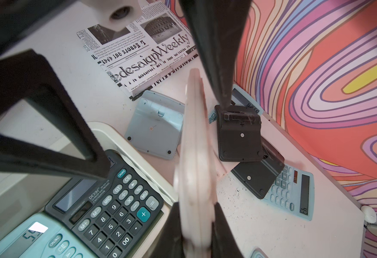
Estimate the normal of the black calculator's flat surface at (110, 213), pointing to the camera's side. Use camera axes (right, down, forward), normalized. x=0.24, y=-0.28, z=-0.93
